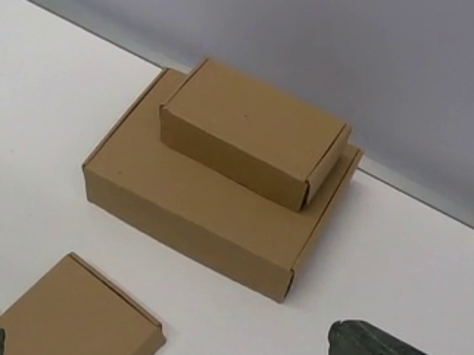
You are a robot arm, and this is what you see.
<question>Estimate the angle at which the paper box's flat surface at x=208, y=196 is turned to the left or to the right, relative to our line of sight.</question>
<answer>To the right by 2°.</answer>
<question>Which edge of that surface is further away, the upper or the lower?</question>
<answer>The upper edge.</answer>
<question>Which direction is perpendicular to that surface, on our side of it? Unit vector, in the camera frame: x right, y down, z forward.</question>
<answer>x=0.08, y=-0.59, z=-0.81</answer>
